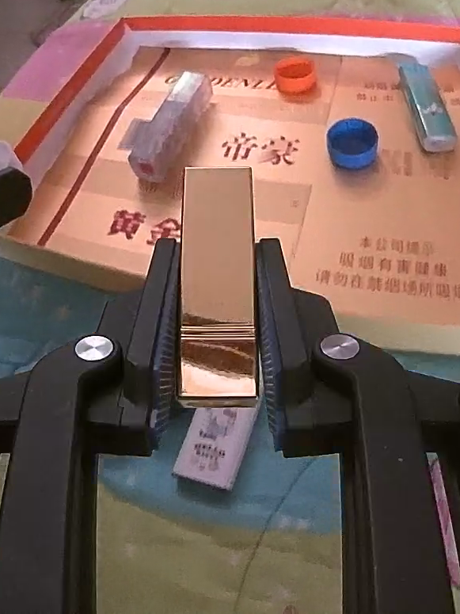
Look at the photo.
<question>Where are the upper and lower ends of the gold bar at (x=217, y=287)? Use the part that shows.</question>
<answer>(x=216, y=167) and (x=218, y=406)</answer>
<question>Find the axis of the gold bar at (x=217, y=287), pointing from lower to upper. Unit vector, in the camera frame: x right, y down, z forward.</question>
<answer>(-0.02, -0.93, 0.36)</answer>
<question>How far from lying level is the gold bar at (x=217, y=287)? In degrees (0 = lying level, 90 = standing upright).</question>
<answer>6°</answer>
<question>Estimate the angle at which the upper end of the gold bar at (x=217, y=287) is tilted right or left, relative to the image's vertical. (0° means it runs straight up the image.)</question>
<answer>0°</answer>
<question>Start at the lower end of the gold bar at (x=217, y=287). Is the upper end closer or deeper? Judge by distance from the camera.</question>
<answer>Deeper</answer>
